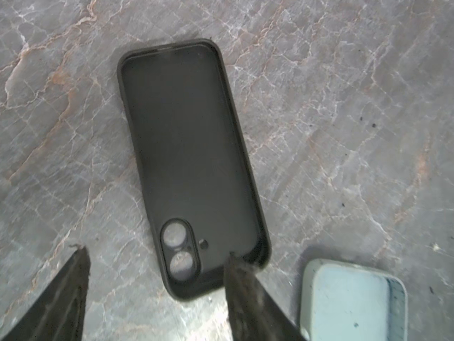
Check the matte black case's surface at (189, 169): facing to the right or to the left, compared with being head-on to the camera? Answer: Right.
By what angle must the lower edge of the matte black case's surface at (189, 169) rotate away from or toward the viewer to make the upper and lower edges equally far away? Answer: Turn it toward the viewer by 4°.
